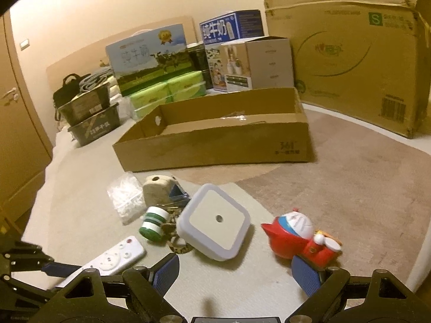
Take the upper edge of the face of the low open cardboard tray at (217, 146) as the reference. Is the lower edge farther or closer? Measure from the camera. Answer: farther
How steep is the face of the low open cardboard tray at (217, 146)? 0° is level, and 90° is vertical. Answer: 89 degrees
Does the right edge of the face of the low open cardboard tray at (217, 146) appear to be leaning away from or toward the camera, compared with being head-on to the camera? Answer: toward the camera
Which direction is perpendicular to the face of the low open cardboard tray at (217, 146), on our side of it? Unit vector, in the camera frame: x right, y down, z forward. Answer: (-0.20, 0.56, -0.80)
